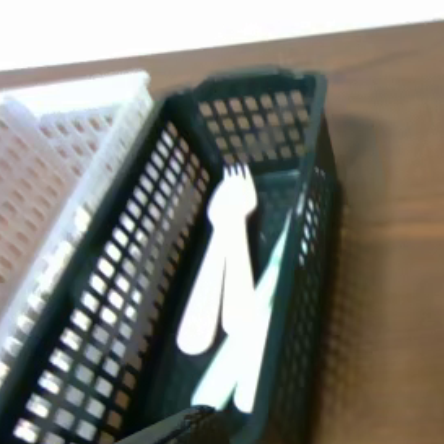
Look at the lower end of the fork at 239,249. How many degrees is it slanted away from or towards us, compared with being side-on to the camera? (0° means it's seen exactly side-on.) towards us by 45°
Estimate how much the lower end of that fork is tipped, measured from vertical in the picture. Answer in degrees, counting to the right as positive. -4
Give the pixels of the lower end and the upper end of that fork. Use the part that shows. 234,334 and 244,165
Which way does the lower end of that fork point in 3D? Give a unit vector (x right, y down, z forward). x=-0.07, y=0.69, z=-0.72
